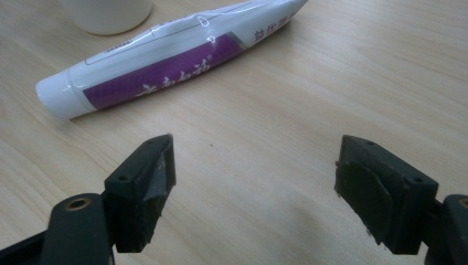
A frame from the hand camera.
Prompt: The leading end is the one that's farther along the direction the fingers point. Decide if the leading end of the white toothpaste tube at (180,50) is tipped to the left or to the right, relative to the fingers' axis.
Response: right

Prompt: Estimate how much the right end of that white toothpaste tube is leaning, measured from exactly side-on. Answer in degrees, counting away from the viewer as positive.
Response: 9

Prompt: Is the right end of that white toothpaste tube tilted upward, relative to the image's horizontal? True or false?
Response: true

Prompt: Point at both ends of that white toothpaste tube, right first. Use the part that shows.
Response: (306,1) and (44,105)

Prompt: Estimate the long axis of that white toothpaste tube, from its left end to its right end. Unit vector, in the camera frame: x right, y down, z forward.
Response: (0.89, -0.43, 0.18)

